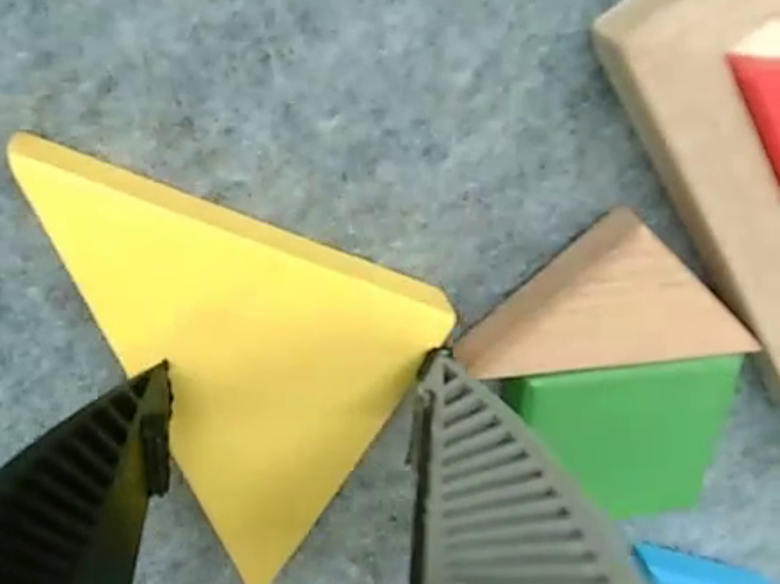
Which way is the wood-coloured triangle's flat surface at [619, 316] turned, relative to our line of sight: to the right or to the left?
Right
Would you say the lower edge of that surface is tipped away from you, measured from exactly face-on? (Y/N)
Y
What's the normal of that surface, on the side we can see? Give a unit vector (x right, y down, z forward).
x=0.27, y=0.53, z=-0.80
